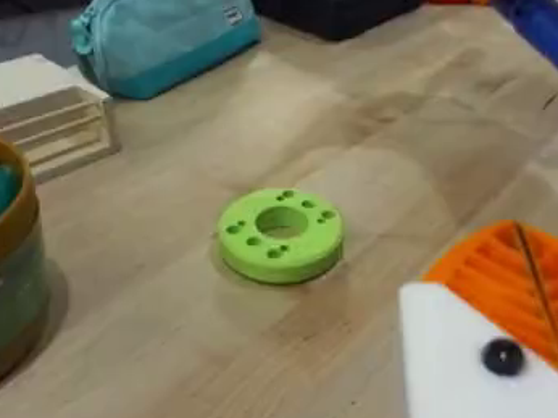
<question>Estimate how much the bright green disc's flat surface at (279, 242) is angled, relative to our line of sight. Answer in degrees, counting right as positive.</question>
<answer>0</answer>
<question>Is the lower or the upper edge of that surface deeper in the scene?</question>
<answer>upper</answer>
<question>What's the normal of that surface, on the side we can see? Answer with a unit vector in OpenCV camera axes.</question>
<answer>x=0.00, y=-0.79, z=-0.61</answer>
